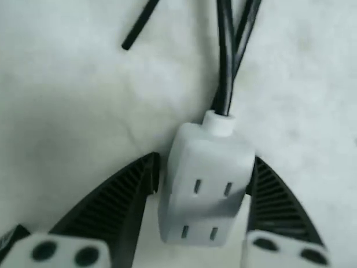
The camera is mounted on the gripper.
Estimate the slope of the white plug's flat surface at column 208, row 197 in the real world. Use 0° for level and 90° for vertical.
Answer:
3°
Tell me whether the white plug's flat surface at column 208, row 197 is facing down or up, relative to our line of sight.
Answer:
down
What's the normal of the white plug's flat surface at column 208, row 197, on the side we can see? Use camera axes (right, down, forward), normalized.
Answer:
(0.05, 0.42, -0.90)
